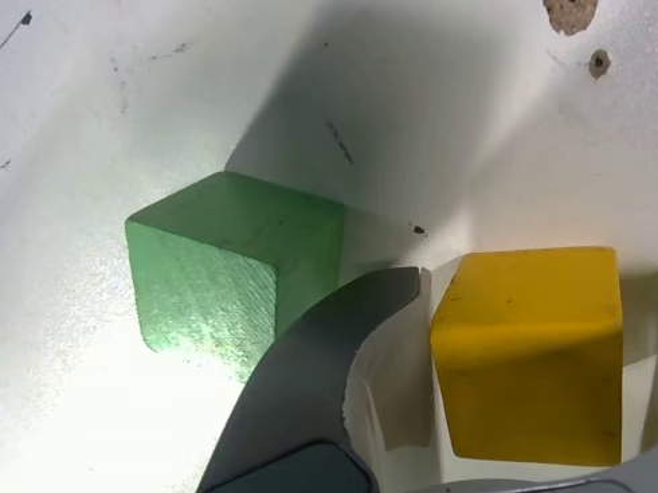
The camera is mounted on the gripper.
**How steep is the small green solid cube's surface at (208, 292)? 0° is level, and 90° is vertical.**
5°

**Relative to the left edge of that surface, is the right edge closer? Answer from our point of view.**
yes

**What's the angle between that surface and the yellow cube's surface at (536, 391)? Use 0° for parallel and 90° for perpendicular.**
4°

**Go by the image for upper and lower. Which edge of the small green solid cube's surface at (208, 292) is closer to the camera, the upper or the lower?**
upper

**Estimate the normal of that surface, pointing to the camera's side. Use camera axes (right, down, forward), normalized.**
x=-0.43, y=0.31, z=-0.85

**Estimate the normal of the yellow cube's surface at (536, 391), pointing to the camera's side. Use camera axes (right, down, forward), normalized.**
x=-0.37, y=0.33, z=-0.87

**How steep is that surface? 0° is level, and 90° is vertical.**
5°

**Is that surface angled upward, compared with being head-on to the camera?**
no

